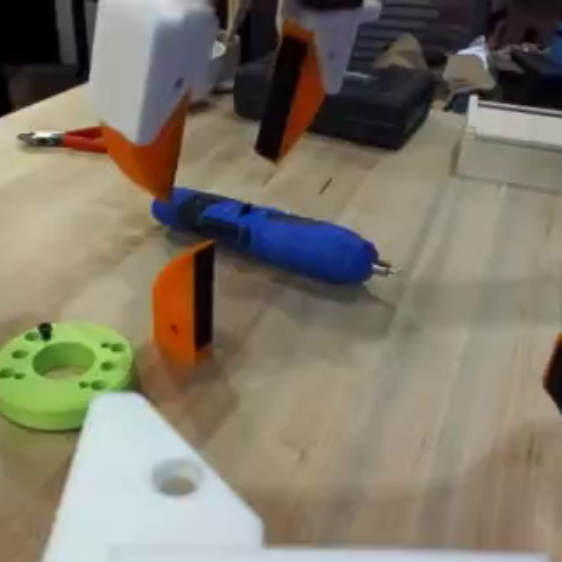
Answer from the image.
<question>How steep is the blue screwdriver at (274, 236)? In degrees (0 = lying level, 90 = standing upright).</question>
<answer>1°</answer>
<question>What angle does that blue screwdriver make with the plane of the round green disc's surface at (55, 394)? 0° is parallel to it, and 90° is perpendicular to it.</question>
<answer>1°</answer>
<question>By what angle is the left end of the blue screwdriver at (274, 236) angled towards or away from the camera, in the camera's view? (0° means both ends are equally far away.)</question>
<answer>Away from the camera by 25°</answer>
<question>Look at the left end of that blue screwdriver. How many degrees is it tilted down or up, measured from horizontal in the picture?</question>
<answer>Up by 17°</answer>
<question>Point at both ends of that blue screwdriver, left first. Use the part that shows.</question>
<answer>(153, 198) and (395, 273)</answer>
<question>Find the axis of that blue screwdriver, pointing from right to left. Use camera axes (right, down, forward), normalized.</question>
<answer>(-0.88, -0.30, 0.38)</answer>
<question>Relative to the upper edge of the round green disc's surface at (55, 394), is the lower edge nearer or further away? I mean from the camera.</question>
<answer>Nearer</answer>
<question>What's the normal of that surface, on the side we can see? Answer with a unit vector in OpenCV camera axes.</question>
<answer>(0.08, -0.84, -0.53)</answer>
